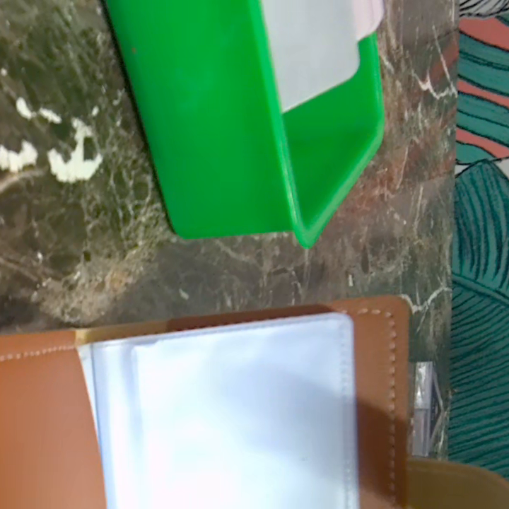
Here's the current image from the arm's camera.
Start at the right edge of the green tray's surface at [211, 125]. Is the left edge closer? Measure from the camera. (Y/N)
N
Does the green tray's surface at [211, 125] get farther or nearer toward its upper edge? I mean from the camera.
Nearer.
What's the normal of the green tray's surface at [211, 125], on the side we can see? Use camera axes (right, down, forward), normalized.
x=-0.50, y=0.43, z=-0.75
